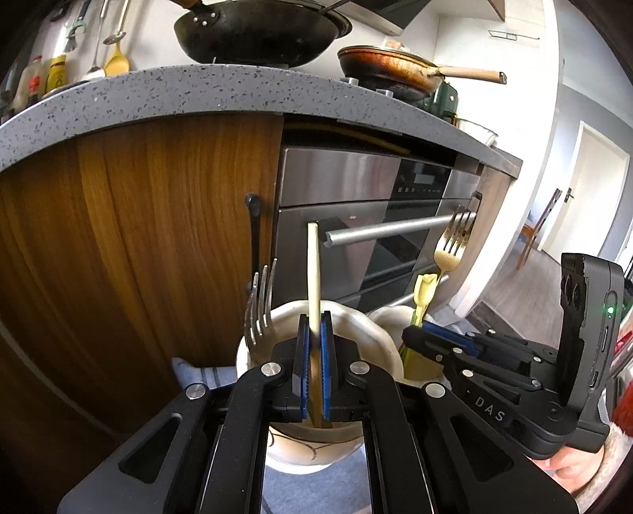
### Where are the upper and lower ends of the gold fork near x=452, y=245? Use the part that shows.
x=466, y=208 and x=437, y=281

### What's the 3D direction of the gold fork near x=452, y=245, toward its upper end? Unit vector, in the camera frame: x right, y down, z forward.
(0.38, -0.91, -0.15)

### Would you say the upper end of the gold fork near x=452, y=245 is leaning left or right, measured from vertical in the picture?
right

